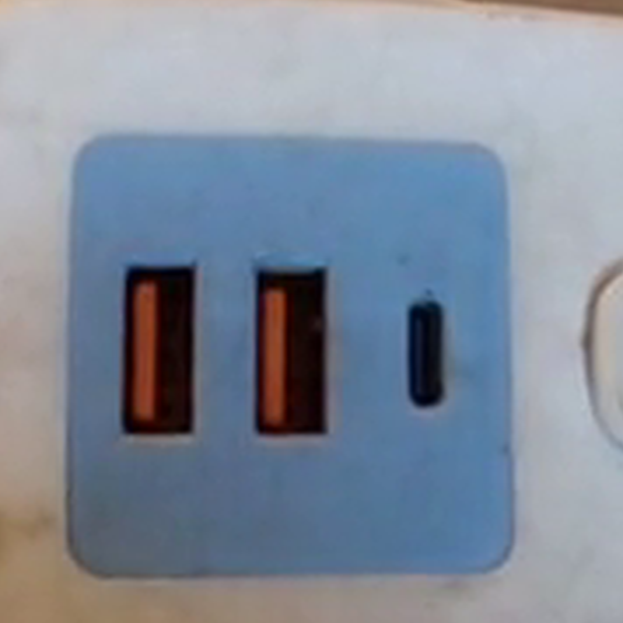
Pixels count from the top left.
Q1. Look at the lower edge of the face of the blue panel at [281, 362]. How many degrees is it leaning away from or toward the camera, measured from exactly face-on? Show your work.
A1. Normal (right, down, forward): x=0.12, y=-0.23, z=-0.97
Result: toward the camera by 11°

